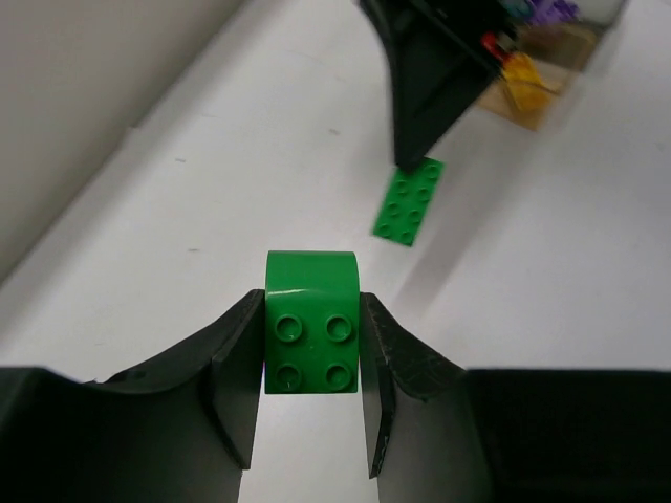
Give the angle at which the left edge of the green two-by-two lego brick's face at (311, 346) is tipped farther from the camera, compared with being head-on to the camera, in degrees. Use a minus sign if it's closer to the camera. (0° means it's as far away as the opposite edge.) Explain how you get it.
Normal (right, down, forward): [0.06, 0.03, -1.00]
Result: 0
